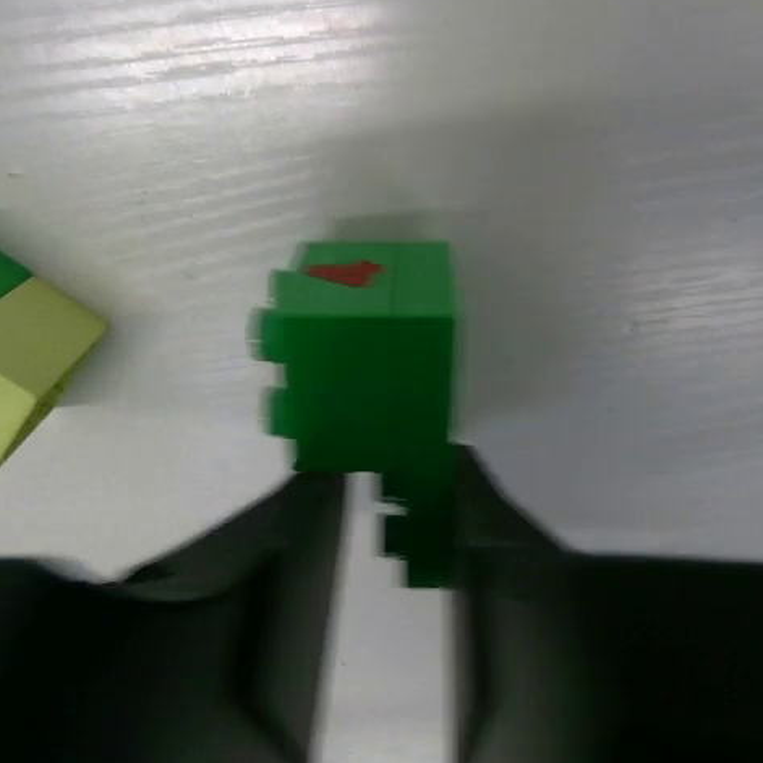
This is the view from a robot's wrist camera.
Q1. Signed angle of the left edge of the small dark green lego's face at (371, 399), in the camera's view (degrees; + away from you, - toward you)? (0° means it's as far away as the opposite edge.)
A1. 7

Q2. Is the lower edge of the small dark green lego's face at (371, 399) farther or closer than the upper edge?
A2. Farther

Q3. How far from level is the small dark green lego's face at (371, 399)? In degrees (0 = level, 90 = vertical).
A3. 3 degrees

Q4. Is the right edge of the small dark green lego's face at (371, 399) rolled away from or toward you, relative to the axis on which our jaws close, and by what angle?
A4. Toward by 2 degrees

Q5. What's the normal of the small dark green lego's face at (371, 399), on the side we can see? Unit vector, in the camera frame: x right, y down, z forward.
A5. x=-0.09, y=0.48, z=-0.87

